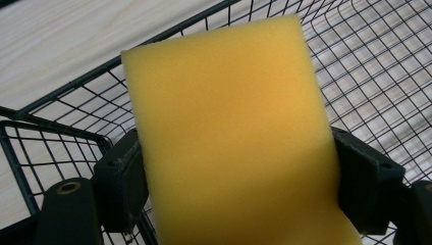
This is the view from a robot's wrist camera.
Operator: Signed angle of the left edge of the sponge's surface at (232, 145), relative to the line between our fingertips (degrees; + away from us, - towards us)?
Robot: -4
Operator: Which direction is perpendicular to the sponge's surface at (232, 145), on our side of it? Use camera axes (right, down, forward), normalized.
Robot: (0.06, -0.04, -1.00)
